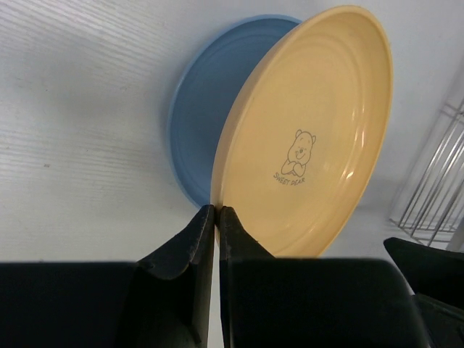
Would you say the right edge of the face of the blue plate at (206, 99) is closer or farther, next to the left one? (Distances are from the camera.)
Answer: farther
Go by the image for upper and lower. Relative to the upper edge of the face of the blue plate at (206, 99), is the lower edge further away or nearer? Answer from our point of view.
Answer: further away
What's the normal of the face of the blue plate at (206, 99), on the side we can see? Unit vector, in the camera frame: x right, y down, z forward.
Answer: (0.45, 0.37, -0.81)
